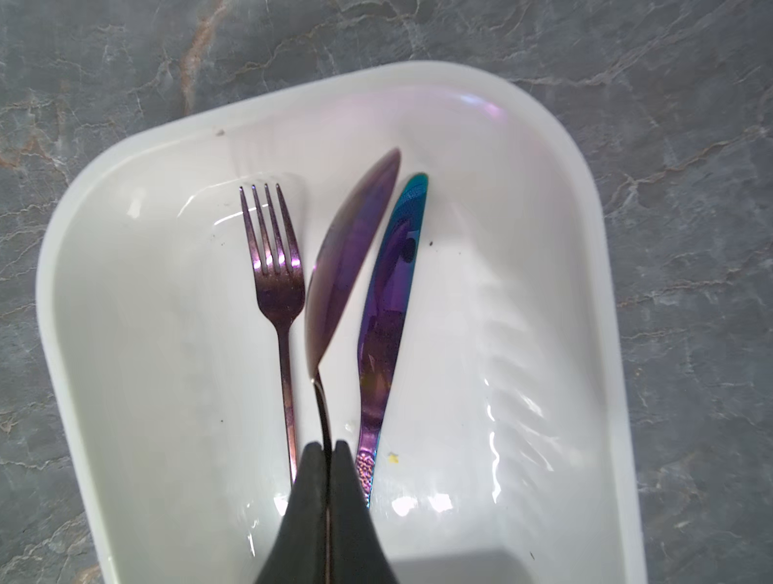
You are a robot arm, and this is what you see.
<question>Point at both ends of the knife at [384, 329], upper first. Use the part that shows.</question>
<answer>[410, 171] and [356, 503]</answer>
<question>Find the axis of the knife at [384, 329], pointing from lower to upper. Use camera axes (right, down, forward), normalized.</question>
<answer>[0.17, -0.97, -0.15]</answer>
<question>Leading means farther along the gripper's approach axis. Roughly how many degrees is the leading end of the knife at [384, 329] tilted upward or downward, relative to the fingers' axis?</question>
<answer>72° up</answer>
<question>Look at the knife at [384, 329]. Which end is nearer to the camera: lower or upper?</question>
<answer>upper</answer>
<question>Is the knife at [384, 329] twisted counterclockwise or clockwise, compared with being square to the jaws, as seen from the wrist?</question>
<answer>CW</answer>
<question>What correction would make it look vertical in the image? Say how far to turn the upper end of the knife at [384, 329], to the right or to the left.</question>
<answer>turn it 9° left</answer>
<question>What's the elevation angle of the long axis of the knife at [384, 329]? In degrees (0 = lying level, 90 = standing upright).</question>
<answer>2°</answer>
